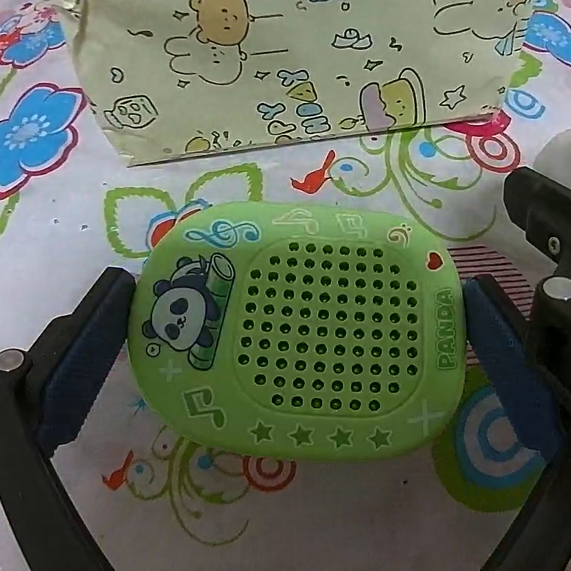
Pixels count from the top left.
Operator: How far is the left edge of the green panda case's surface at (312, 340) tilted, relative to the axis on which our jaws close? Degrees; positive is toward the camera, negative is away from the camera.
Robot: 0
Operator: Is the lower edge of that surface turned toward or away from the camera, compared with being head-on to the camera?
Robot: toward
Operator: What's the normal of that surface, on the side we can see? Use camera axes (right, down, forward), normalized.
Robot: (-0.01, -0.36, -0.93)
